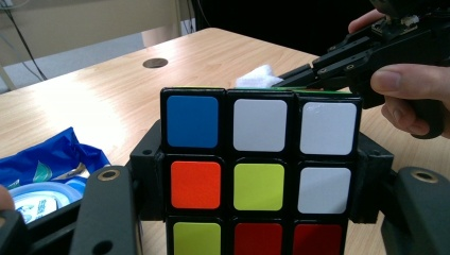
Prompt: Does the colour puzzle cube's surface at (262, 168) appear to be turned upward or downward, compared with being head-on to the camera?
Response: downward

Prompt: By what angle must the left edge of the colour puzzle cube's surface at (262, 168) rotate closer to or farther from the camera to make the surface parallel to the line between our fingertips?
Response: turn it 2° closer to the camera

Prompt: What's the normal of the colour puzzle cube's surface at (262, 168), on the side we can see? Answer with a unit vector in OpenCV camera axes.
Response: [-0.04, 0.15, -0.99]

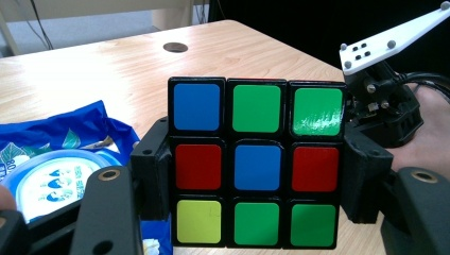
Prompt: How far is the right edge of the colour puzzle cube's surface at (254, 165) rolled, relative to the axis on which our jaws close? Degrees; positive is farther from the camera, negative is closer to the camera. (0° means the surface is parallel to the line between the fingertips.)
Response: -3

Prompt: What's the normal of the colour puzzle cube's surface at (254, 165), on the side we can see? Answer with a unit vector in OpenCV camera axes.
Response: [-0.05, 0.04, -1.00]

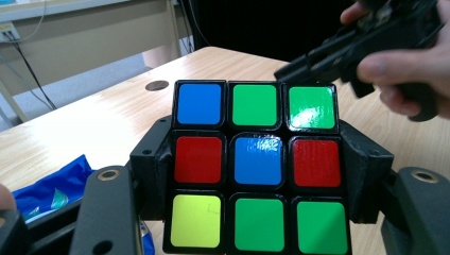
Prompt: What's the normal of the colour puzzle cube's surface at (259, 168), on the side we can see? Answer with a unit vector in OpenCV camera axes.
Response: [-0.05, -0.22, -0.97]

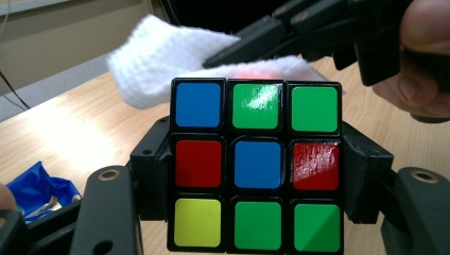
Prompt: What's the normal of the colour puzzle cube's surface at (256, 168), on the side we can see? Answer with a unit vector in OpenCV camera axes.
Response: [-0.06, -0.08, -1.00]

